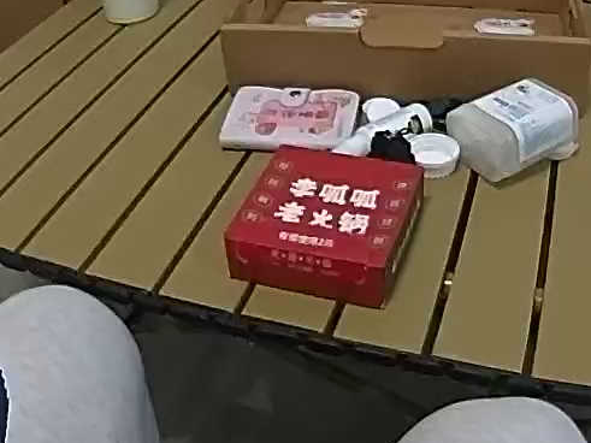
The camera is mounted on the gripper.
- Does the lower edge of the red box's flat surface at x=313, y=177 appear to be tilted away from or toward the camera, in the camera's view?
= Toward the camera
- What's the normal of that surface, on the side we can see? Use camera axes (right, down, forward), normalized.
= (-0.08, -0.76, -0.65)
